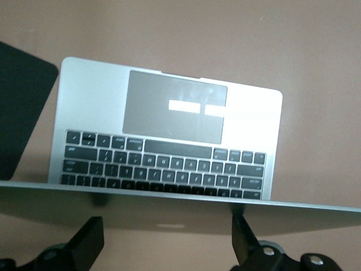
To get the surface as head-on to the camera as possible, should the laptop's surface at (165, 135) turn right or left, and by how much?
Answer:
Turn it 4° left.
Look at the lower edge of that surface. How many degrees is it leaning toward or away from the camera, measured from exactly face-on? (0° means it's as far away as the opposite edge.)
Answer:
0°.
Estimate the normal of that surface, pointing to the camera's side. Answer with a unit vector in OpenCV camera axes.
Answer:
x=0.13, y=-0.01, z=-0.99
